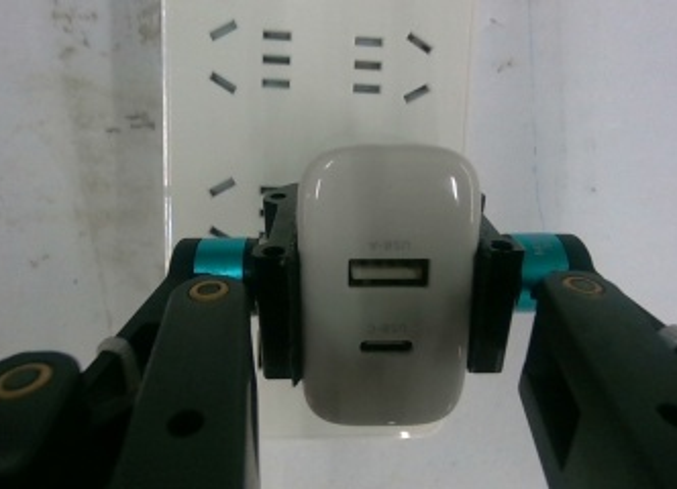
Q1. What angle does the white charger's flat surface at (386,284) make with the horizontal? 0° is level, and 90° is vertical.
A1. 7 deg

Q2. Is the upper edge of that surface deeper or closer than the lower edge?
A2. Closer

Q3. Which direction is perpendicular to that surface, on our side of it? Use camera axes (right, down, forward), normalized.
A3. [-0.01, 0.20, -0.98]

